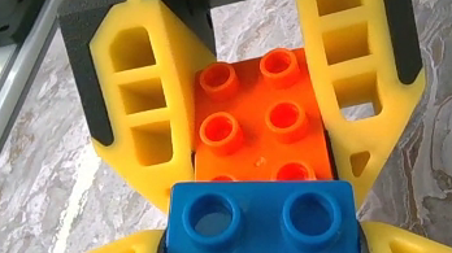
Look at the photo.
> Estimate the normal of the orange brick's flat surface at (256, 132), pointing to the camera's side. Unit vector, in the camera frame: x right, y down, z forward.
[-0.27, -0.49, -0.83]
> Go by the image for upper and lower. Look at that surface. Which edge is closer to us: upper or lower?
Lower.
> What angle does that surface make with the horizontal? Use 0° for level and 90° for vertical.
10 degrees.
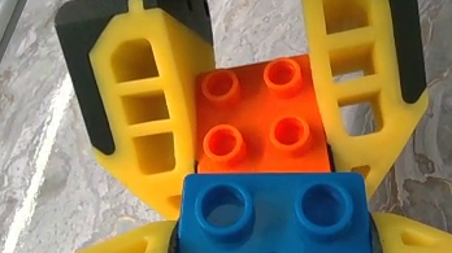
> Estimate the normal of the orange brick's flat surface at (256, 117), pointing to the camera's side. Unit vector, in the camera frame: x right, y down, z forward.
[-0.23, -0.38, -0.90]
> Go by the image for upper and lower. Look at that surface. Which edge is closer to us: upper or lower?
Lower.
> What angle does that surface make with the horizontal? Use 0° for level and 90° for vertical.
10 degrees.
